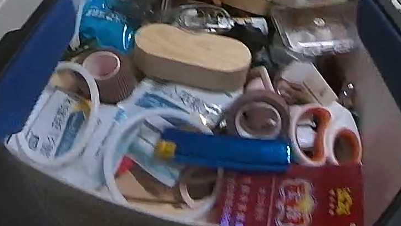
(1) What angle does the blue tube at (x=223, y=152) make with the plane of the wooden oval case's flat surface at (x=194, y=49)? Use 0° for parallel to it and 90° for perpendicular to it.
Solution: 7°
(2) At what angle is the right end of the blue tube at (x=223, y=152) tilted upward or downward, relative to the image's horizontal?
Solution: Downward by 7°
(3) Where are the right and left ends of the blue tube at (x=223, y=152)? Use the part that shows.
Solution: (x=292, y=158) and (x=156, y=140)
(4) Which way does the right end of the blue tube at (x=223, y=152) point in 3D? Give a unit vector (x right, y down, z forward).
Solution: x=0.98, y=0.16, z=-0.15
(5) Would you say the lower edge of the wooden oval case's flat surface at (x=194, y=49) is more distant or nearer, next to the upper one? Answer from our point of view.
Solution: Nearer
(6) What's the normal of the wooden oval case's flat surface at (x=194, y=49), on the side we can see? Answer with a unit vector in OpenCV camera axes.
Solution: x=0.11, y=-0.64, z=-0.76
